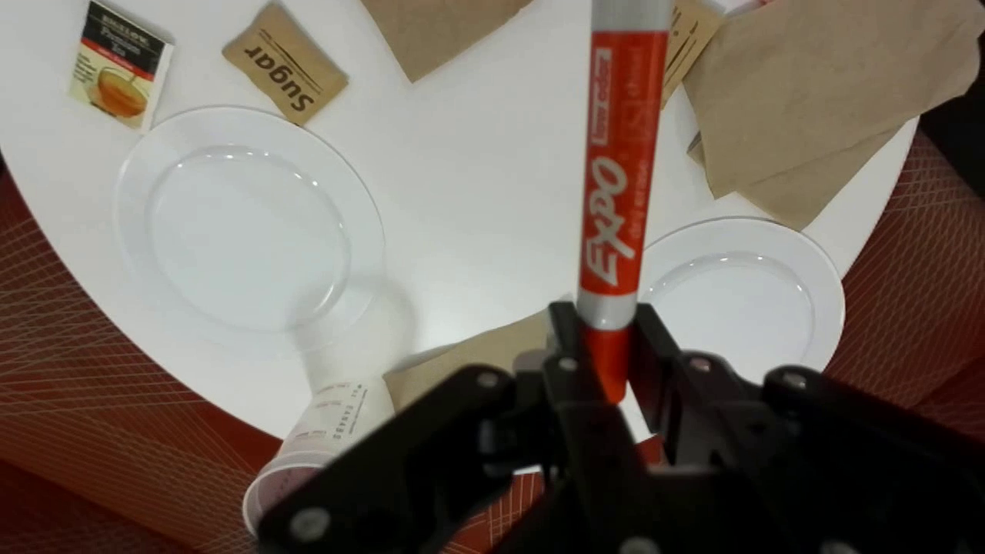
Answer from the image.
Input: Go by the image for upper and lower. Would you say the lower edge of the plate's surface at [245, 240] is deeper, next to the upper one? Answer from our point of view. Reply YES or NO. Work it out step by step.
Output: Normal (right, down, forward): [0.01, 0.41, -0.91]
Result: YES
